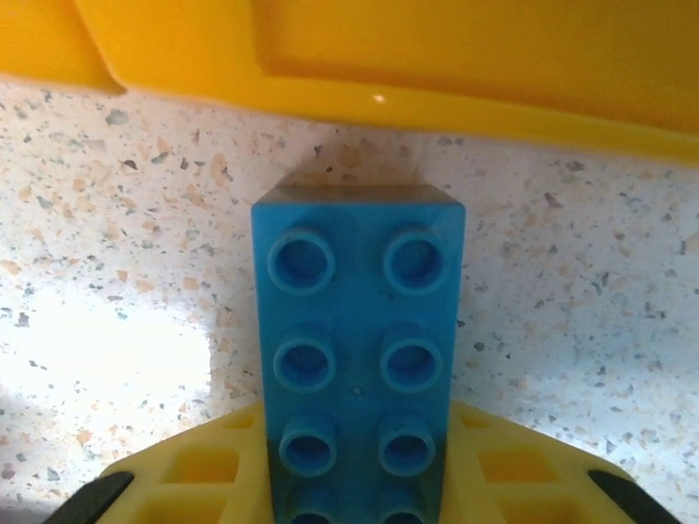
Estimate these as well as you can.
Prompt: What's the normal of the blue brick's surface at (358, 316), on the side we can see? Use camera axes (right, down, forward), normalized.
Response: x=0.01, y=0.29, z=-0.96

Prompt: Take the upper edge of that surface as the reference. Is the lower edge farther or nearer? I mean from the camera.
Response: Farther

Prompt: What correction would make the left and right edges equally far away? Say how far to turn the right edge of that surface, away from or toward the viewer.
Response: Turn it toward the viewer by 2 deg

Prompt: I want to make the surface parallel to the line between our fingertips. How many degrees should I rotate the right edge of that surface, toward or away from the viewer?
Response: Turn it toward the viewer by 1 deg

